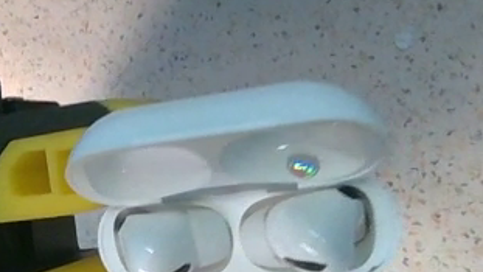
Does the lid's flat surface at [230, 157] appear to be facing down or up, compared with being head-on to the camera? Down.
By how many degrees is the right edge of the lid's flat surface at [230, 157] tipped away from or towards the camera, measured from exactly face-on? 1° away.
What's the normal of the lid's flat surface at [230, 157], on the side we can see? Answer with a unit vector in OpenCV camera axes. (0.03, 0.77, -0.64)
